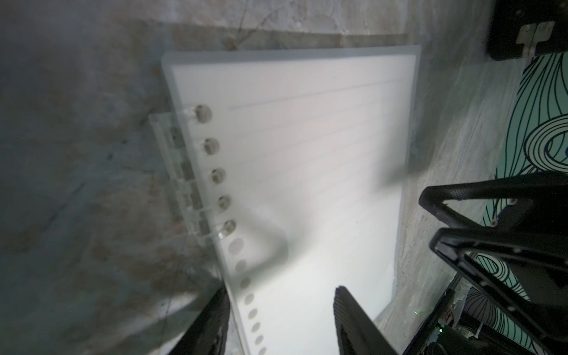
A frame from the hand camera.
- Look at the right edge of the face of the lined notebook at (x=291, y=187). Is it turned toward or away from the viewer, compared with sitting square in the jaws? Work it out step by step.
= Normal (right, down, forward): (0.53, 0.26, -0.80)
Line between the fingertips: (1.00, 0.00, 0.02)
Result: away
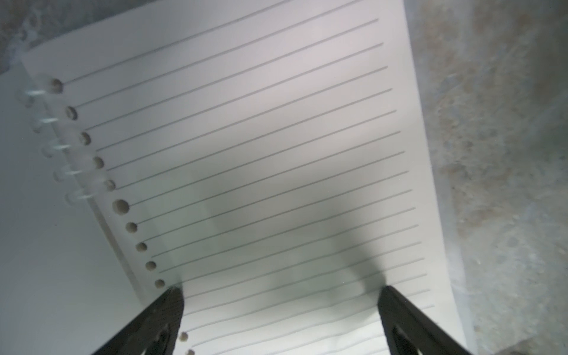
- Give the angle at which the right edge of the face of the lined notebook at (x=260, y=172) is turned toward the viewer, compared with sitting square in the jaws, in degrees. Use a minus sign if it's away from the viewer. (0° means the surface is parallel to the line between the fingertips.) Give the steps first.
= Normal (right, down, forward): (-0.02, 0.21, -0.98)
Line between the fingertips: (1.00, 0.00, 0.02)
Result: 2
